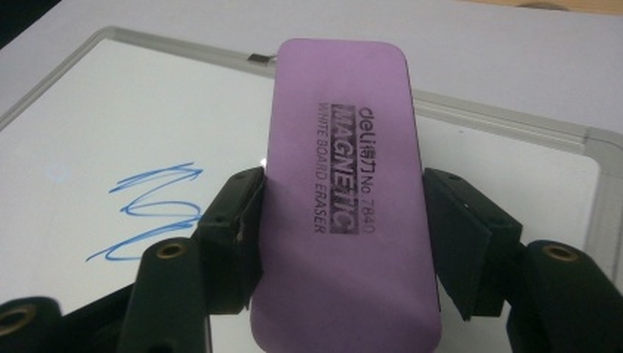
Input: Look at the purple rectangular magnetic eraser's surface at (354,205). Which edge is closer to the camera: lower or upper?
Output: The lower edge
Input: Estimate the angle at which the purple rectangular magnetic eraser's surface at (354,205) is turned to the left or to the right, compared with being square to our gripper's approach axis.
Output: 3° to the left
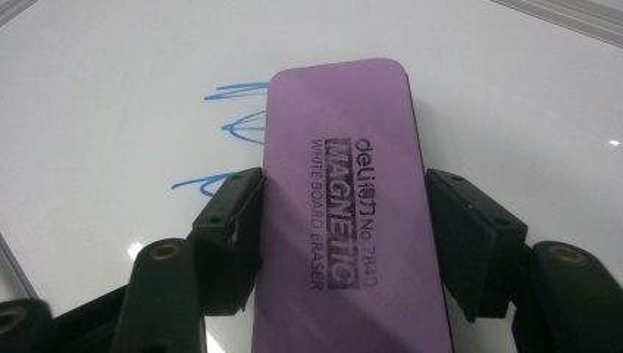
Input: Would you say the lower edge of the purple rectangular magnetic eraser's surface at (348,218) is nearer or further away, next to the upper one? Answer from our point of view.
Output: Nearer
